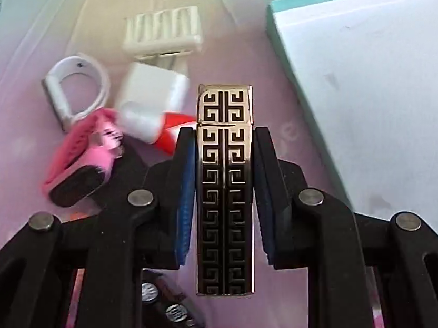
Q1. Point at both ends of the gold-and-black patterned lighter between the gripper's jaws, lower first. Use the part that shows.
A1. column 223, row 297 and column 226, row 84

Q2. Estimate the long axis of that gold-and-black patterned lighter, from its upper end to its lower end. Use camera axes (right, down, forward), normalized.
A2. x=-0.02, y=1.00, z=-0.09

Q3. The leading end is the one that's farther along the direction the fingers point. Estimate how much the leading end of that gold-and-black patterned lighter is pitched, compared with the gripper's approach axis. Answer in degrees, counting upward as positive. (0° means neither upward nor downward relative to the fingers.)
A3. 50

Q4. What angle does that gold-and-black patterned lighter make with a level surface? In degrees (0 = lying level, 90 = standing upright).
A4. 12°

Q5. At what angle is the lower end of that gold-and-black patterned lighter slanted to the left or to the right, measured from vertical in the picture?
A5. left by 1°

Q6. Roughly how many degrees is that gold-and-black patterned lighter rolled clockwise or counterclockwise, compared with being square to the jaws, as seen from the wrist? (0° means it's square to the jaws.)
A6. CW by 1°

